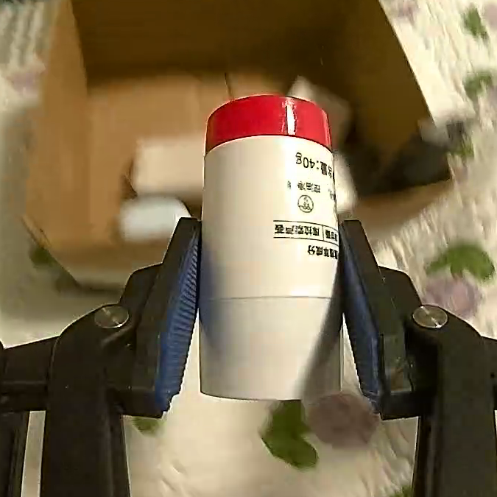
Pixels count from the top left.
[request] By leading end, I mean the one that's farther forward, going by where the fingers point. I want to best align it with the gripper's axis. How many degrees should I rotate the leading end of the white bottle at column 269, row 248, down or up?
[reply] turn it 50 degrees down
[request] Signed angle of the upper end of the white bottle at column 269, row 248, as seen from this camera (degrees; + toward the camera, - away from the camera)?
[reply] -9
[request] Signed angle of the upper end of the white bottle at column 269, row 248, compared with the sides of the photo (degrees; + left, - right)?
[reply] 0
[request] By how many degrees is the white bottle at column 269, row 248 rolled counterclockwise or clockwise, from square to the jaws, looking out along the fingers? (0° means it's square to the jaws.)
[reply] 0 degrees
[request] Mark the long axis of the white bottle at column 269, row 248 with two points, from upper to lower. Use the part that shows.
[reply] column 268, row 96 and column 268, row 400
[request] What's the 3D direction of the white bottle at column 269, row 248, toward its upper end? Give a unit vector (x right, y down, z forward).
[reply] [0.01, -0.99, 0.14]
